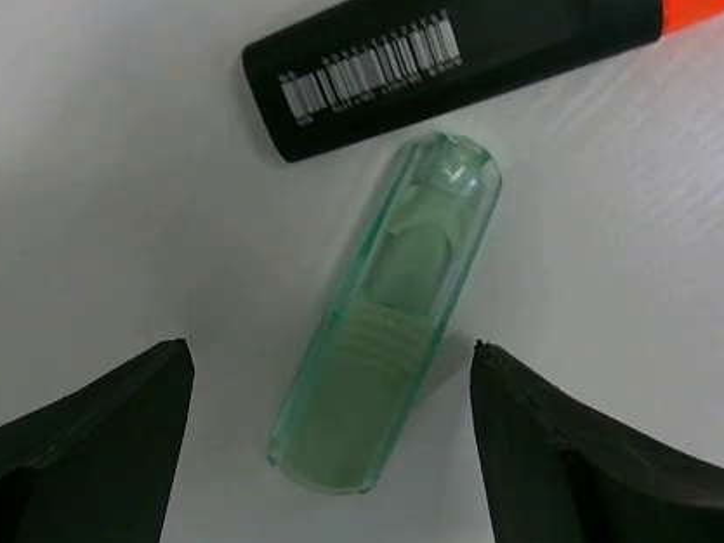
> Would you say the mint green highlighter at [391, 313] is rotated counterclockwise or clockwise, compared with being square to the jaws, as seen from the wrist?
CW
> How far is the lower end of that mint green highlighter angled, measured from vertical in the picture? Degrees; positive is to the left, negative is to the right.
22
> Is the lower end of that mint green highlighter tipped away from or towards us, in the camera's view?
Away
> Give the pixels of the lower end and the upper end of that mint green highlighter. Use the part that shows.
[317, 492] and [464, 137]
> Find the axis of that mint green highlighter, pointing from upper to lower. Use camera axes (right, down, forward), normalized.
x=-0.36, y=0.90, z=0.24
